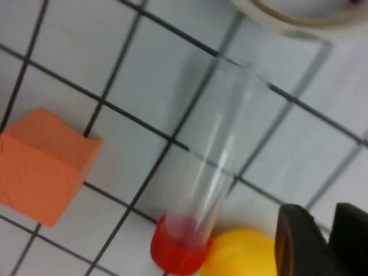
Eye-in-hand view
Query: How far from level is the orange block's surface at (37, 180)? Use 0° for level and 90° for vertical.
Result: 4 degrees
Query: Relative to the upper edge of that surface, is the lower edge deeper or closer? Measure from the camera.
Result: deeper
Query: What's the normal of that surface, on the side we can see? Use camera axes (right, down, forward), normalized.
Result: x=-0.04, y=0.33, z=-0.94
